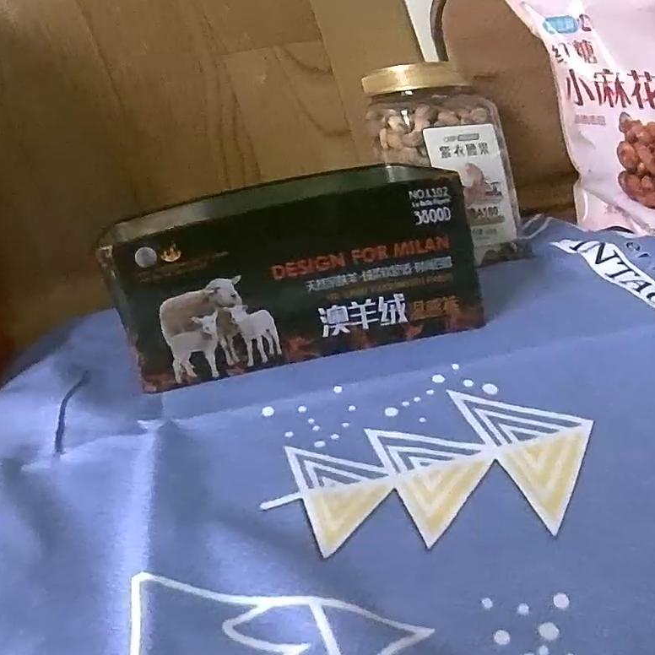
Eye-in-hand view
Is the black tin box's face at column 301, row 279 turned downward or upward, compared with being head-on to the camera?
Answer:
Down
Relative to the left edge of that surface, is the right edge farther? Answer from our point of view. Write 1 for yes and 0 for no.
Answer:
1
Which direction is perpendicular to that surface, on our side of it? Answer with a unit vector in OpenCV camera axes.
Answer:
(0.22, 0.27, -0.94)
